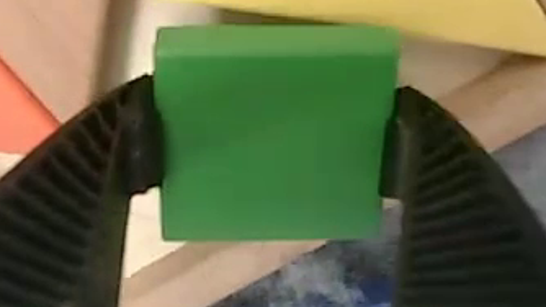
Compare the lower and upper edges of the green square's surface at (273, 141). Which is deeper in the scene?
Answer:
Lower.
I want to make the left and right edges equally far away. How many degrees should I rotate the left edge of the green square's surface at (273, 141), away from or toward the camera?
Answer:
Turn it 2 degrees away from the camera.
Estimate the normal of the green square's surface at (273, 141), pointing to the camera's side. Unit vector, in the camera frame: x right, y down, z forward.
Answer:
[0.03, 0.55, -0.83]
